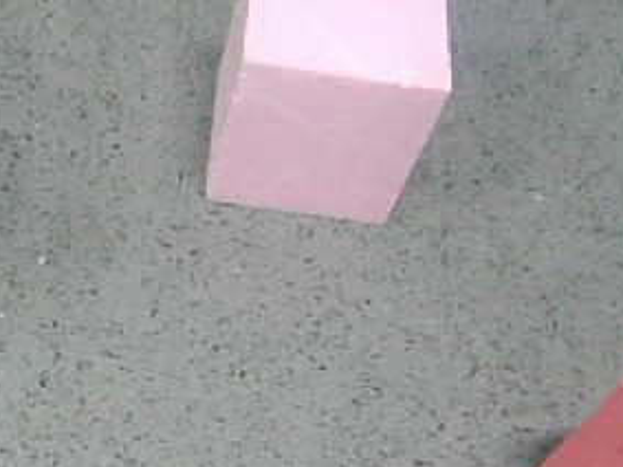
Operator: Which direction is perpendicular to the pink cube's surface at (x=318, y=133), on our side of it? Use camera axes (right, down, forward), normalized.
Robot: (-0.03, 0.75, -0.66)
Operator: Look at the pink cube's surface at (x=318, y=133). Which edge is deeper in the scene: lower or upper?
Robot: lower
